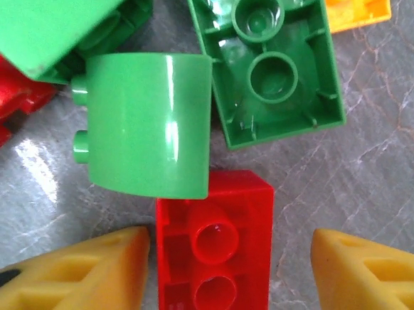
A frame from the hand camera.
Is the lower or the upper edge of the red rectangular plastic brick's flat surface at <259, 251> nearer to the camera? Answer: the upper edge
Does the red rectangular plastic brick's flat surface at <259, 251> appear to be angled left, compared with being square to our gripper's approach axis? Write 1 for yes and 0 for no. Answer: 0
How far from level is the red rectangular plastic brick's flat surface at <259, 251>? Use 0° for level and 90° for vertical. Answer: 8 degrees
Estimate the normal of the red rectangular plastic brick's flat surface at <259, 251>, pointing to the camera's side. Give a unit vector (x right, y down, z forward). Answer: [0.06, 0.17, -0.98]
